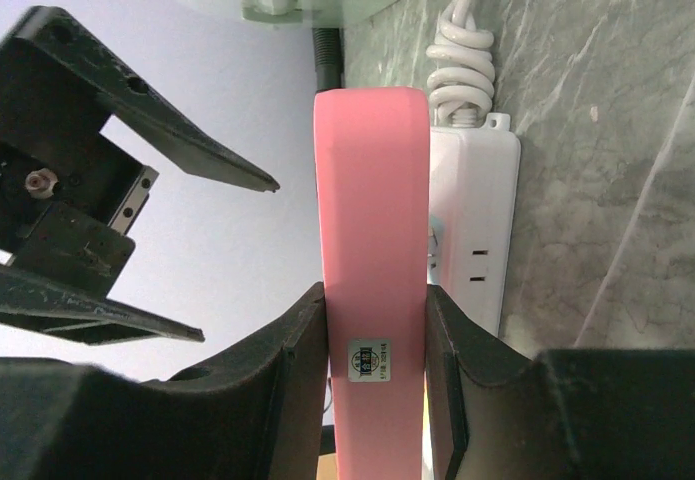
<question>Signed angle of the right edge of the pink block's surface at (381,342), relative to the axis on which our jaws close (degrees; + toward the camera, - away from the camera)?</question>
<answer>-4</answer>
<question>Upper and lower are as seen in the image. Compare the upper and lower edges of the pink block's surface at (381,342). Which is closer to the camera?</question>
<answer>Upper</answer>
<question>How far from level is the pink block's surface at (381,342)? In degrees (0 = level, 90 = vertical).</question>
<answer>79 degrees</answer>
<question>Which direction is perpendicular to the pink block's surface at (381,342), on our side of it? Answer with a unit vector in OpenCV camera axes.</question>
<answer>[-0.05, 0.34, -0.94]</answer>
